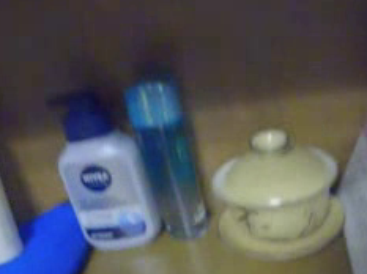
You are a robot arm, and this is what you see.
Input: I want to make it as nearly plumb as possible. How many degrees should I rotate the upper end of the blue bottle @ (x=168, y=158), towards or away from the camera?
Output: Turn it away from the camera by 3 degrees.
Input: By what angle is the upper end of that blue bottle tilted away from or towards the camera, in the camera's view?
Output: Towards by 29 degrees.
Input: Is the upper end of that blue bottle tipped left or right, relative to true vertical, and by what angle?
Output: 0 degrees.
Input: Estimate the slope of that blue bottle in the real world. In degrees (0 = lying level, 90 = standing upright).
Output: 87 degrees.
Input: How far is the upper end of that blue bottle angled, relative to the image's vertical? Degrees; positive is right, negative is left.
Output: -16
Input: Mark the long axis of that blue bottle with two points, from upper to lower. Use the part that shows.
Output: (x=145, y=78) and (x=192, y=238)
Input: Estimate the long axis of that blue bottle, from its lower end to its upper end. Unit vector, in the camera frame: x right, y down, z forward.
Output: (-0.21, -0.88, -0.43)
